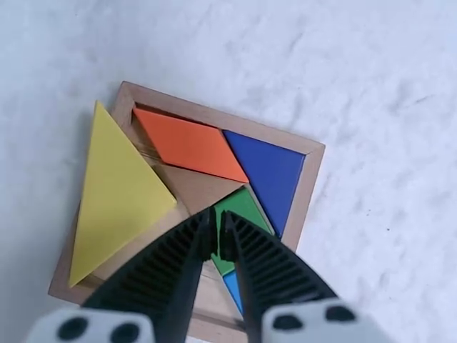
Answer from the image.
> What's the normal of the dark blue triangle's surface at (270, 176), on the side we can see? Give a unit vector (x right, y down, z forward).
x=0.05, y=-0.04, z=-1.00
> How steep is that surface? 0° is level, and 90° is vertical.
1°
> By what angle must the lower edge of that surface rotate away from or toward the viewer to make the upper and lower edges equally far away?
Turn it 1° away from the viewer
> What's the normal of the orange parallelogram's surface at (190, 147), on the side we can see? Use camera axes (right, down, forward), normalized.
x=0.05, y=-0.03, z=-1.00
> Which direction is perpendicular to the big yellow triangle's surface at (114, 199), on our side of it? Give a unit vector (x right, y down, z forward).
x=0.12, y=-0.02, z=-0.99
